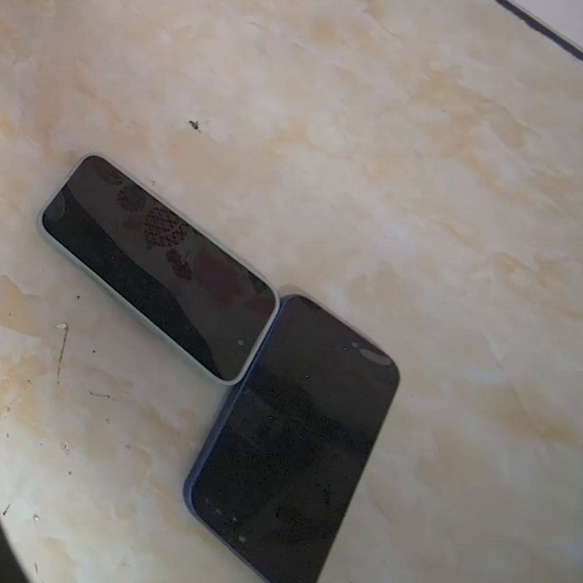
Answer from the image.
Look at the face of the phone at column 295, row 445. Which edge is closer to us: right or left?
left
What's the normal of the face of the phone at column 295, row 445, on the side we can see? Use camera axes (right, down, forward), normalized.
(0.56, -0.18, -0.81)
